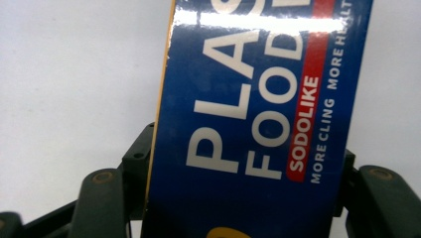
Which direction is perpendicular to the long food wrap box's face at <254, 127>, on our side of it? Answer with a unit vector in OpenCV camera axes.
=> (-0.04, 0.06, -1.00)
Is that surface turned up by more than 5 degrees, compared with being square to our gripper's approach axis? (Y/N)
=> Y
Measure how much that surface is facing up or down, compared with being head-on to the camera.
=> 6 degrees down.
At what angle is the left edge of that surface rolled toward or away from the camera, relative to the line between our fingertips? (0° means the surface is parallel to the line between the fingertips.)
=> 3 degrees away.
